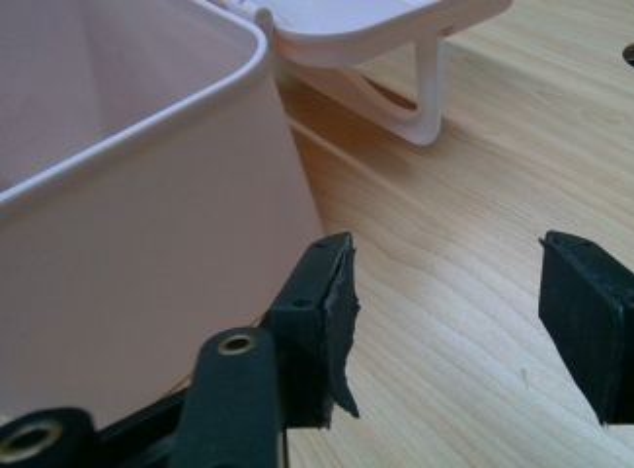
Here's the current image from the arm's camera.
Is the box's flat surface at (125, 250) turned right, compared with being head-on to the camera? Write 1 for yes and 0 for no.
1
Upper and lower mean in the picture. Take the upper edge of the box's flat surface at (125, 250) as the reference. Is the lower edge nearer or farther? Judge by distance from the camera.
Farther.
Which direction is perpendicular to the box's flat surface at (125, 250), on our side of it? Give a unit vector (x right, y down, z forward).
x=0.63, y=0.53, z=-0.57
